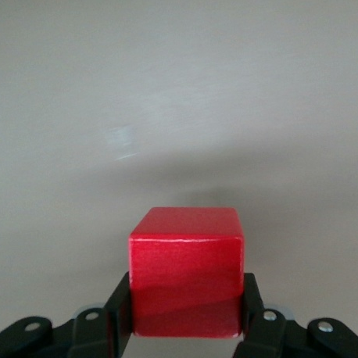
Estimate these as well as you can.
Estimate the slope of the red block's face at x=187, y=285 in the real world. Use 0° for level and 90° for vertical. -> 4°
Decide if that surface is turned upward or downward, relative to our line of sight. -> down
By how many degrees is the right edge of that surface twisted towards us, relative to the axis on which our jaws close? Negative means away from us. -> 1
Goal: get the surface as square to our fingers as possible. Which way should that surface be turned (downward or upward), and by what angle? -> turn it 1° up
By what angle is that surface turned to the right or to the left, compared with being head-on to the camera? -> 5° left
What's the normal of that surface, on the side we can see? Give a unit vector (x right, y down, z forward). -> [-0.11, 0.13, -0.99]
